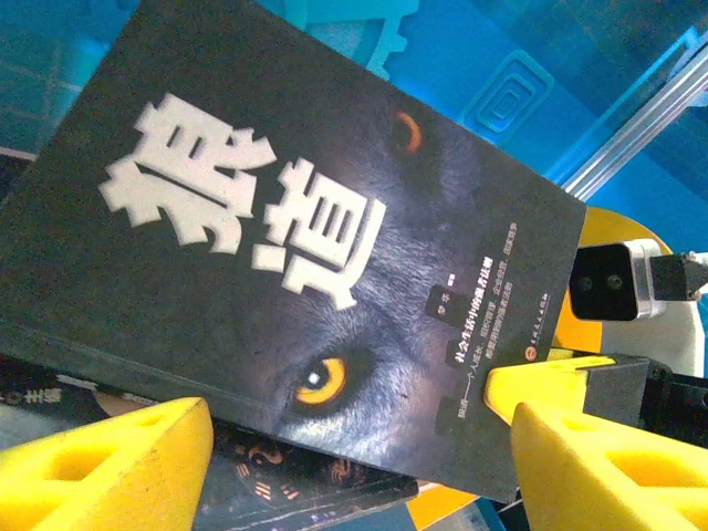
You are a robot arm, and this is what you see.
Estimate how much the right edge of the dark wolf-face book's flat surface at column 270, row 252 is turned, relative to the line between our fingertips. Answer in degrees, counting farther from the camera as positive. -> 28
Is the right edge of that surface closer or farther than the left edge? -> farther
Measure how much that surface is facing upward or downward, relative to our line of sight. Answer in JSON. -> {"direction": "up", "degrees": 8}
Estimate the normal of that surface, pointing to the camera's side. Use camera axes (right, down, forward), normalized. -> x=0.46, y=-0.11, z=-0.88
